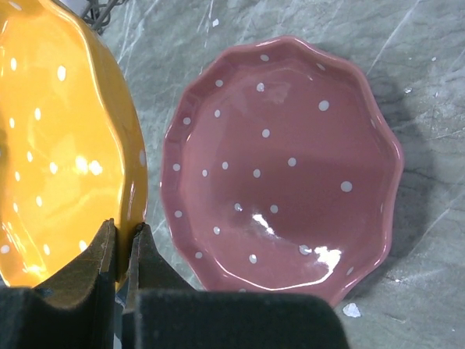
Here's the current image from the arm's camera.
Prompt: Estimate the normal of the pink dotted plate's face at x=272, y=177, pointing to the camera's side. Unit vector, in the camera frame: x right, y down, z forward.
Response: (-0.66, 0.03, -0.76)

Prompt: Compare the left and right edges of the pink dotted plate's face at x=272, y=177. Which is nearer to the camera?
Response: Right.

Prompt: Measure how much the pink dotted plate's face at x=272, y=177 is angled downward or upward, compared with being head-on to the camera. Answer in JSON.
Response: {"direction": "down", "degrees": 2}

